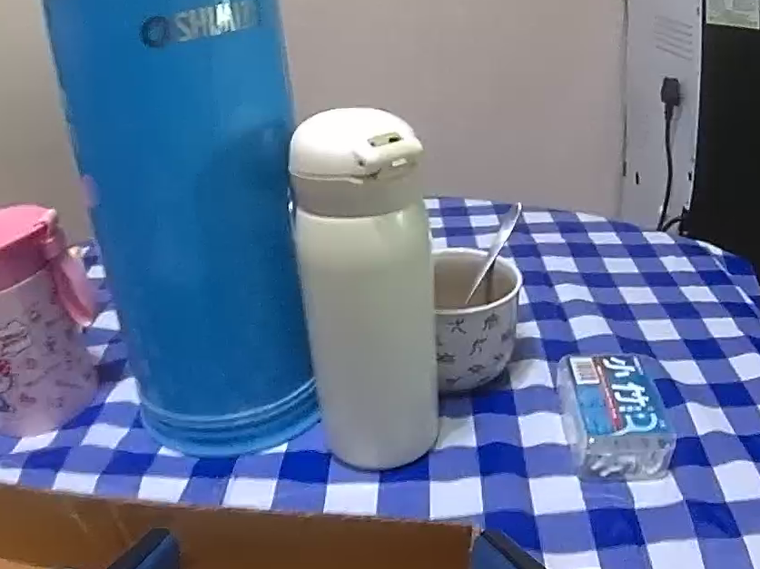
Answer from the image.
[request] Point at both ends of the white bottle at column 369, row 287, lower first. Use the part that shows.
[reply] column 383, row 468 and column 351, row 107
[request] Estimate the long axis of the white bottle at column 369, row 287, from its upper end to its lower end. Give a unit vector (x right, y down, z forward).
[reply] (0.07, 0.90, 0.43)
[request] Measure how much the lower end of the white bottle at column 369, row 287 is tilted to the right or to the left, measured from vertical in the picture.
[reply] 5 degrees right
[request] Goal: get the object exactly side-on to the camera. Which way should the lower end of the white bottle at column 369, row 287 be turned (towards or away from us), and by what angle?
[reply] turn it 28 degrees towards us
